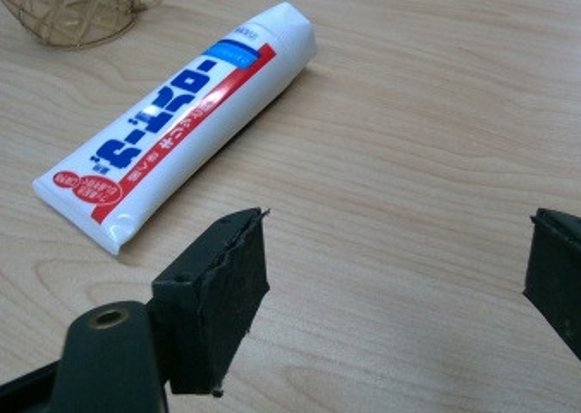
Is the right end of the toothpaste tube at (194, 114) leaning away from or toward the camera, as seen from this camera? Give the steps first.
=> Ends: right (307, 18); left (69, 223)
Axis, left to right (right, down, forward): [0.65, -0.73, 0.24]
Result: Away.
